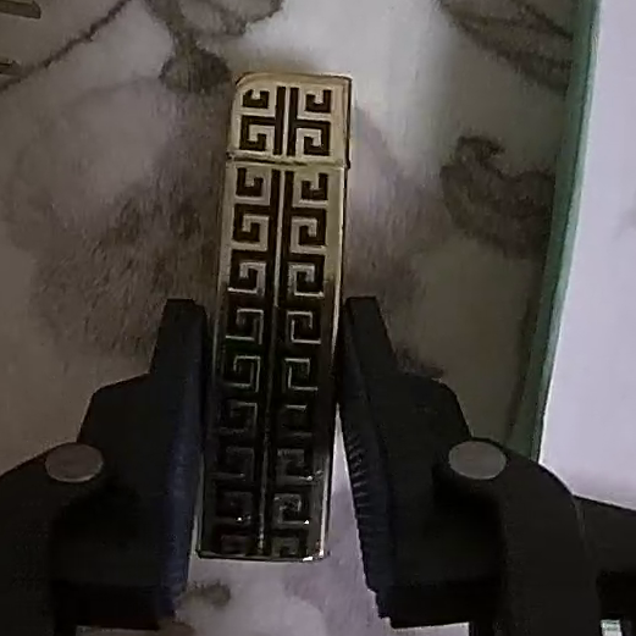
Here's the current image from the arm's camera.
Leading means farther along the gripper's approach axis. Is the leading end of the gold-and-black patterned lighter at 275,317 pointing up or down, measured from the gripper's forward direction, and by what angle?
up by 61 degrees
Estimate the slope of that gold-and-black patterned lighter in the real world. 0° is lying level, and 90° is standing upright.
1 degree
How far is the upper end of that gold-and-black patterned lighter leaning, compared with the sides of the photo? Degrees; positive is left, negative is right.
-2
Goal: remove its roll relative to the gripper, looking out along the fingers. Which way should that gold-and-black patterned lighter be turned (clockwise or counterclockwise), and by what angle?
turn it counterclockwise by 3 degrees
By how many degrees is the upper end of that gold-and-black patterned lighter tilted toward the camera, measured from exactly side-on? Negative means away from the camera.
0
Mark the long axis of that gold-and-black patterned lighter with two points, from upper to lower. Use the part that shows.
285,72 and 264,560
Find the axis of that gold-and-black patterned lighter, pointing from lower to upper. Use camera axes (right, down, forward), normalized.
x=0.03, y=-1.00, z=0.01
